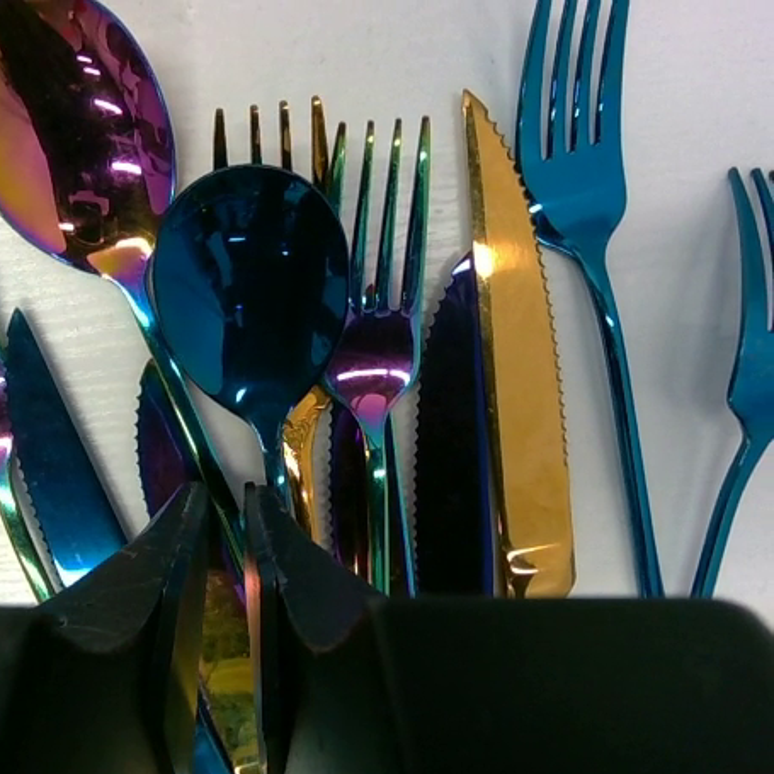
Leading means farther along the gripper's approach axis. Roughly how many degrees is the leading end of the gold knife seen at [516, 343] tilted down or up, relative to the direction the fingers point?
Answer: 52 deg up
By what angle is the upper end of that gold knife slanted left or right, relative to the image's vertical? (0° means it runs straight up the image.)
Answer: 7 deg left
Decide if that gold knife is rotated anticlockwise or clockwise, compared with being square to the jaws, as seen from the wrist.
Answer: anticlockwise
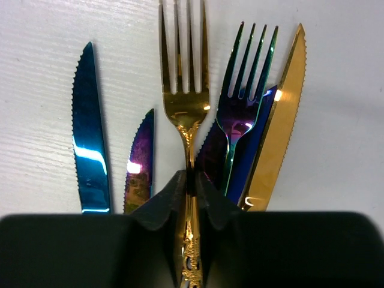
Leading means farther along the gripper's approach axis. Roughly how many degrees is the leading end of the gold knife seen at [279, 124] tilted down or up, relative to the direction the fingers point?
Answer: 59 deg up
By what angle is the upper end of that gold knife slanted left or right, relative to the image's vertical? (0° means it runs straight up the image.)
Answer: 16 deg right
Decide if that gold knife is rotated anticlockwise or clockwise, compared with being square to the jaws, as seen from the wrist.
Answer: clockwise
